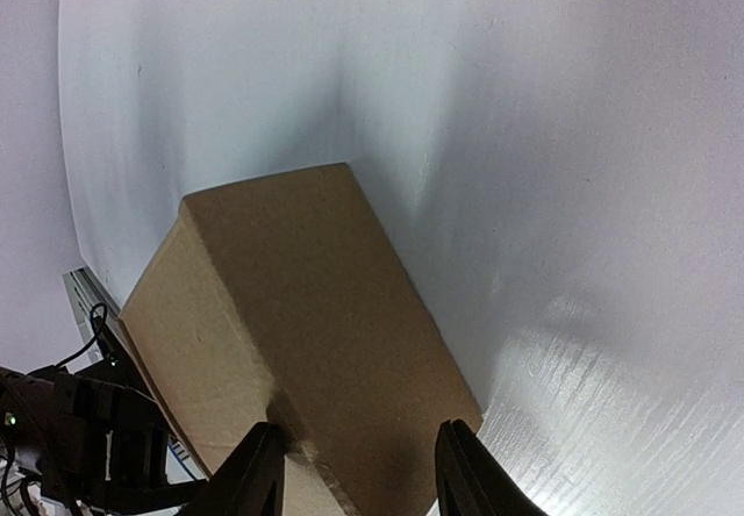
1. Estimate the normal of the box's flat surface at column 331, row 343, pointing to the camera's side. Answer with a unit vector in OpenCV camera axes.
[0.64, -0.37, -0.67]
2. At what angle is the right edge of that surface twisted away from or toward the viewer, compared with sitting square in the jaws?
away by 39°
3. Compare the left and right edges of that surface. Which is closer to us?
left
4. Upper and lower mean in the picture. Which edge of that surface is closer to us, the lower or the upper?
lower
